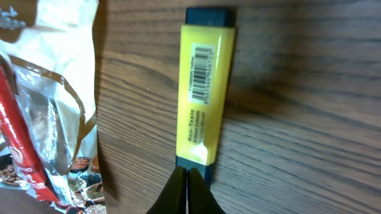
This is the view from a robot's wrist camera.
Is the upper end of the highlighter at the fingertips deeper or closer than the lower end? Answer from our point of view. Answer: closer
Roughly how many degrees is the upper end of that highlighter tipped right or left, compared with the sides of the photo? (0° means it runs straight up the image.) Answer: 7° right
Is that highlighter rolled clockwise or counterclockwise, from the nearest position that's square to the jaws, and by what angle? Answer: 4° clockwise
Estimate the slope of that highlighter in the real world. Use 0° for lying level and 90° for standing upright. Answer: 2°
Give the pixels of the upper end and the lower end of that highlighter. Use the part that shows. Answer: (x=212, y=7) and (x=191, y=183)
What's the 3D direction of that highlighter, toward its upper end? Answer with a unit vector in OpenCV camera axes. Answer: [0.08, -0.92, -0.39]
